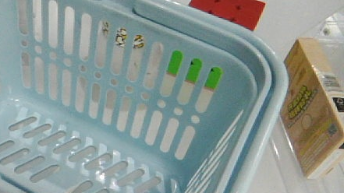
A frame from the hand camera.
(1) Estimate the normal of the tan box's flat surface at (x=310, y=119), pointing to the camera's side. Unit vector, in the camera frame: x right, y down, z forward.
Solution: [-0.96, -0.04, -0.28]
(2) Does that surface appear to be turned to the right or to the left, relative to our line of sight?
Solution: to the left
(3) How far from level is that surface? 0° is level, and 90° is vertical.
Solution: 89°
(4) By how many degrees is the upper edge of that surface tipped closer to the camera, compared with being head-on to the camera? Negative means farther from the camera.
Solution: -5
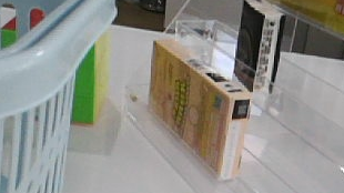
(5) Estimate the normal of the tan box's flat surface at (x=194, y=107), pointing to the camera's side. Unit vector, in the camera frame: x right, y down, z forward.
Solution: [-0.89, 0.07, -0.46]
